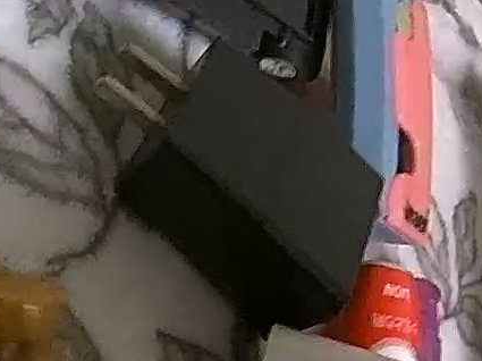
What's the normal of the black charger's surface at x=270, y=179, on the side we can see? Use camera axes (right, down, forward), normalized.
[0.51, -0.41, -0.76]

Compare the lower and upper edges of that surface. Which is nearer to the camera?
Lower

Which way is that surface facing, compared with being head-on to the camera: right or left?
Right

